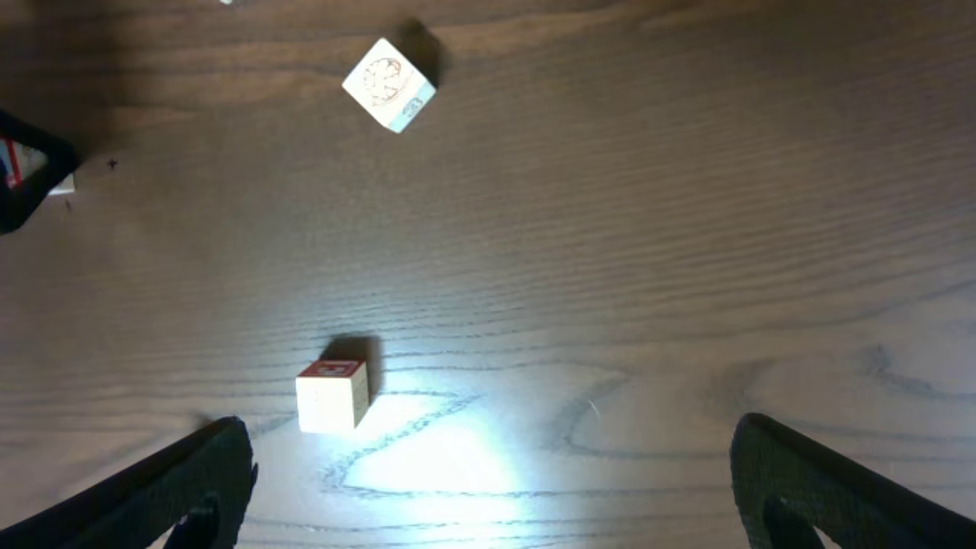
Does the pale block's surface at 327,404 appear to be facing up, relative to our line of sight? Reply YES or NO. NO
